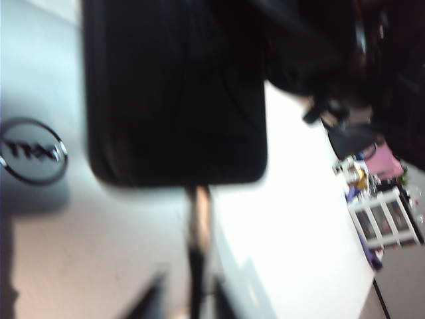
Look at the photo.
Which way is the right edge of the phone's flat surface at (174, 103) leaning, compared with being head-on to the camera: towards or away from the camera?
Away

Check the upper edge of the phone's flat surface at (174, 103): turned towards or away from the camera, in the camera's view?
Away

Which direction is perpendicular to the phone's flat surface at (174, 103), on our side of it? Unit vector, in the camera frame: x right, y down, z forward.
x=0.70, y=-0.09, z=-0.71

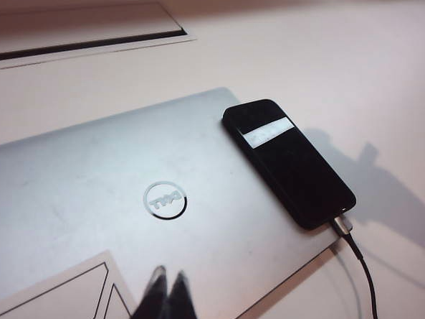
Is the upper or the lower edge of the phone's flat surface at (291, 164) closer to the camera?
Lower

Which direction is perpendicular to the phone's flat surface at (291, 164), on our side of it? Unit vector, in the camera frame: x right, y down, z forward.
x=0.31, y=-0.59, z=-0.75

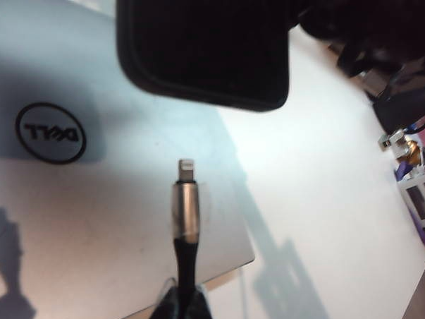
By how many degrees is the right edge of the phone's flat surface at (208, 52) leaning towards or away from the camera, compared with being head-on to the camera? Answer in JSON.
{"direction": "away", "degrees": 38}

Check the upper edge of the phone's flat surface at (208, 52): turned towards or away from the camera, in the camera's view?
Away

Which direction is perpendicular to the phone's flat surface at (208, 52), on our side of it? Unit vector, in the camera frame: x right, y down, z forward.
x=0.59, y=-0.09, z=-0.80

